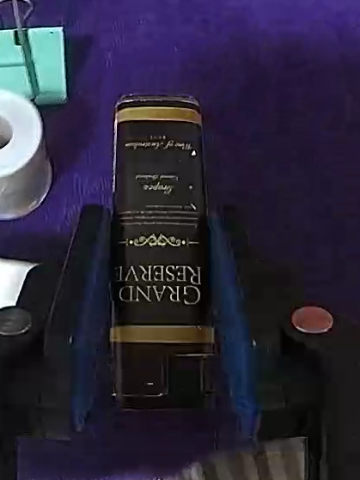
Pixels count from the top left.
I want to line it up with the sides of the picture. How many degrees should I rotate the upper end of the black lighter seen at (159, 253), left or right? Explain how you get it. Ends: upper (153, 94); lower (166, 410)
Result: Turn it right by 2°
